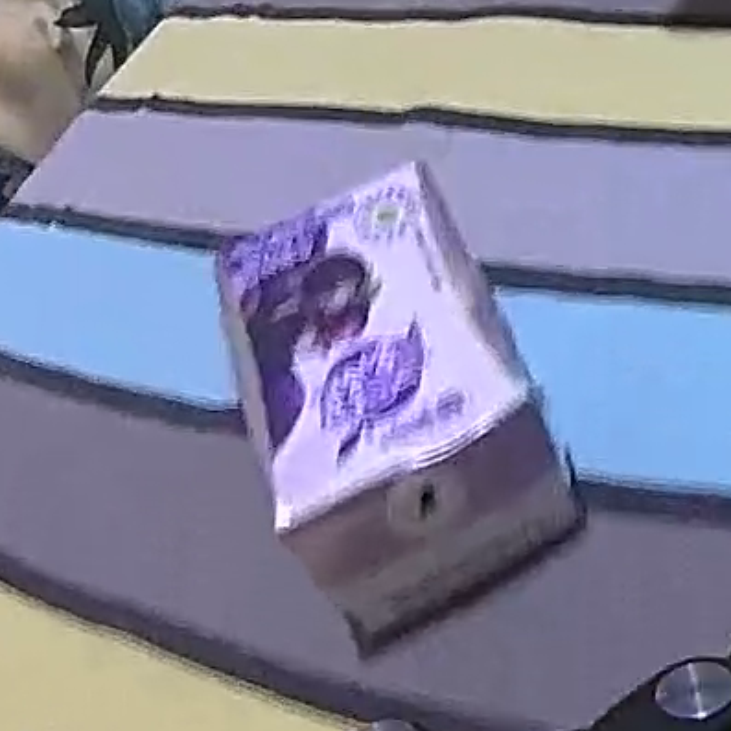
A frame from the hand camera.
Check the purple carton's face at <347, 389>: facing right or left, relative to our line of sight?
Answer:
Left
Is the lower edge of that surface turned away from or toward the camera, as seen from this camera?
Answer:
Toward
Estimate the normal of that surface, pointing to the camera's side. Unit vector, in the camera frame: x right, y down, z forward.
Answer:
(-0.32, -0.65, -0.69)
